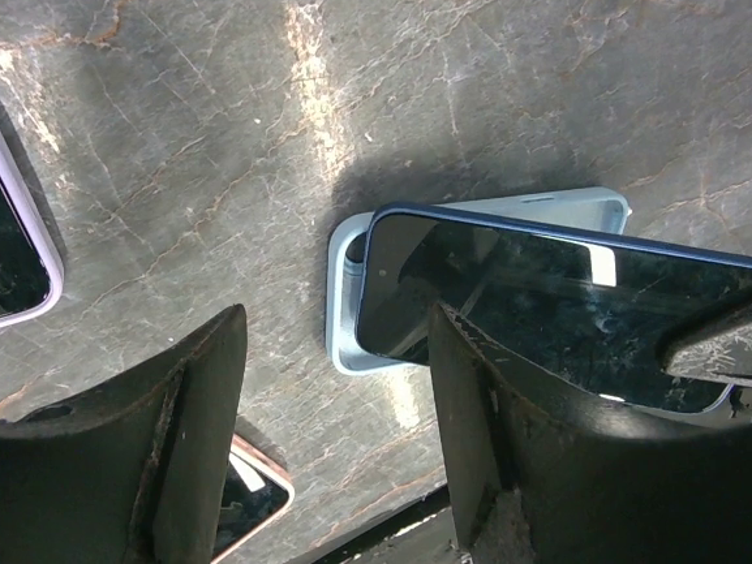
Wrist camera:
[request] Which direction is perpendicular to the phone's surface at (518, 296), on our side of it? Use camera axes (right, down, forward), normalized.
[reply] (-0.17, 0.54, -0.82)
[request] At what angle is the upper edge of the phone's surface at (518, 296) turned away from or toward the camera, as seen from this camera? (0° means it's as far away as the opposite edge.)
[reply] 34 degrees toward
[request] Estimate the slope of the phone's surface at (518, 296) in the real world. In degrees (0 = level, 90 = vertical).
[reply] 34 degrees
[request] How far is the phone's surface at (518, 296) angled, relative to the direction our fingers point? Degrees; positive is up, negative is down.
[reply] 20
